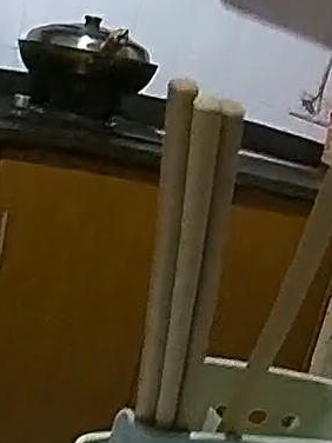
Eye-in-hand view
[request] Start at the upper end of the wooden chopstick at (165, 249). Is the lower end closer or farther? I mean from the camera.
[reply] farther
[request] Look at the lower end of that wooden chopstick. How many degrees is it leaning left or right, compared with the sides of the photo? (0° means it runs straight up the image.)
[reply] 6 degrees left
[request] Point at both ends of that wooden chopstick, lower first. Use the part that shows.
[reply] (142, 422) and (181, 77)
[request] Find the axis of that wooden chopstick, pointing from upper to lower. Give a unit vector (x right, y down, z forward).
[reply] (-0.10, 0.82, 0.57)
